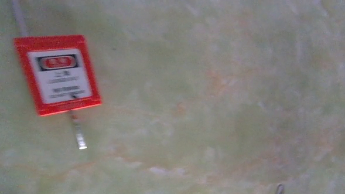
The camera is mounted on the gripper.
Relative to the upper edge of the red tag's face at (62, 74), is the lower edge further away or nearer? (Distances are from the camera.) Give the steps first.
Normal (right, down, forward): x=0.47, y=-0.09, z=-0.88
Result: nearer
